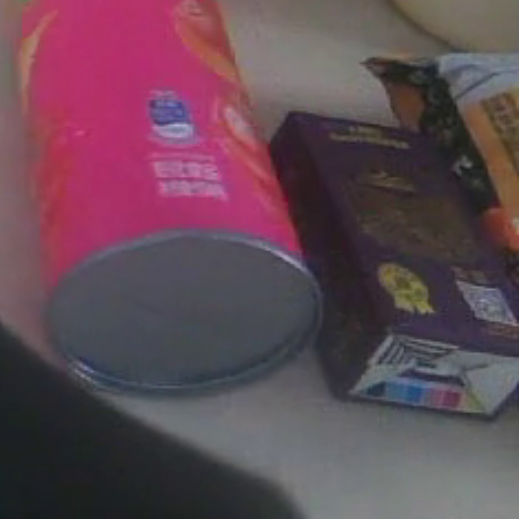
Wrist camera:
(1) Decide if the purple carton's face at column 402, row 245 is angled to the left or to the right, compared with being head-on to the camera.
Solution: Right
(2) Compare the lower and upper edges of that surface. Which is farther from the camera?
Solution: Upper
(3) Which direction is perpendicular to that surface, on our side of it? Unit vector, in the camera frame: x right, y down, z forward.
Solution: (0.42, -0.65, -0.64)
